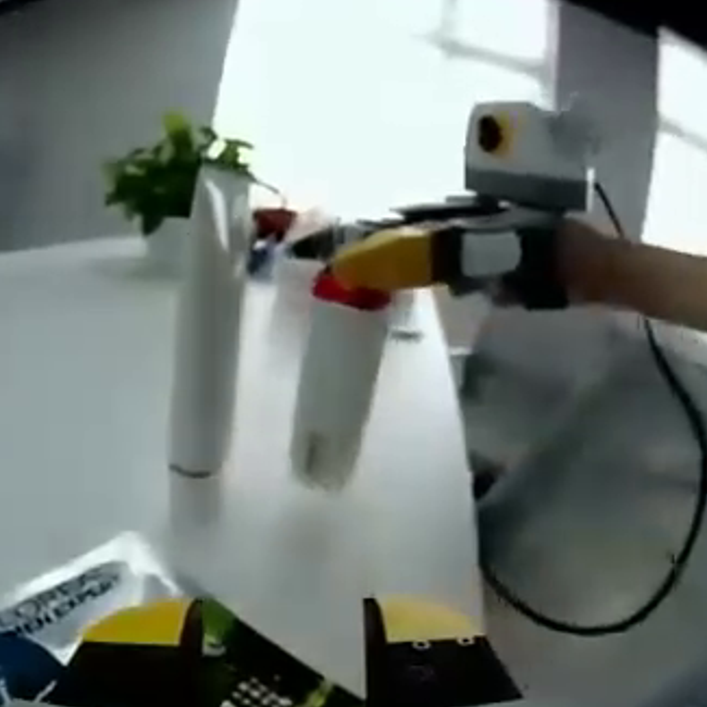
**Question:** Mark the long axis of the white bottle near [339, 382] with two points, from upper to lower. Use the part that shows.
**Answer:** [359, 278] and [316, 486]

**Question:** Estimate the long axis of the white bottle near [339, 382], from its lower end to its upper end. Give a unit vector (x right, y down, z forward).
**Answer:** x=0.20, y=-0.93, z=-0.31

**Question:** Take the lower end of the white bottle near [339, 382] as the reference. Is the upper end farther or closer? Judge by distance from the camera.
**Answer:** closer

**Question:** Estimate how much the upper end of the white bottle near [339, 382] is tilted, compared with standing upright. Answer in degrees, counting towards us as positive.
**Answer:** 2

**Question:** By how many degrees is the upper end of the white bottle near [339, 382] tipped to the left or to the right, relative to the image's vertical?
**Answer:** to the right by 12 degrees

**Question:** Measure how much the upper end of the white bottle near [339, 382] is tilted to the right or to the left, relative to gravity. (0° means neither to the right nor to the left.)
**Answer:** 0 degrees

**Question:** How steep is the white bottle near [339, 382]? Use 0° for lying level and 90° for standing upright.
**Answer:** 88 degrees

